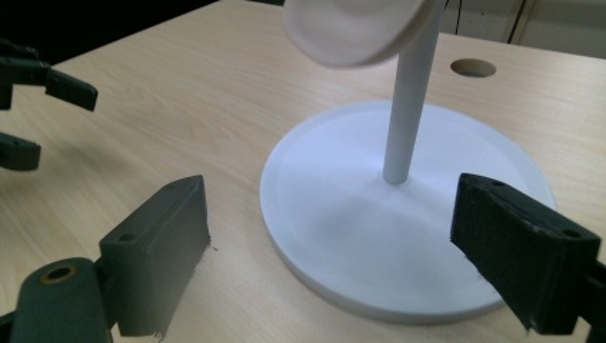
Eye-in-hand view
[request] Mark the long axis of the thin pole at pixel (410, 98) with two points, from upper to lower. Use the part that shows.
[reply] (432, 0) and (391, 183)
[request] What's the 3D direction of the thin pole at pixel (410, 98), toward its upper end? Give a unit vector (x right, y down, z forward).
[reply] (-0.04, -0.72, -0.69)
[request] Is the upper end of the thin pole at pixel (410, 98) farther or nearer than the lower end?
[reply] nearer
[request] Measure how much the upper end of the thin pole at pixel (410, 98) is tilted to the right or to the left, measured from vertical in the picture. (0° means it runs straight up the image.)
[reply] 13° right
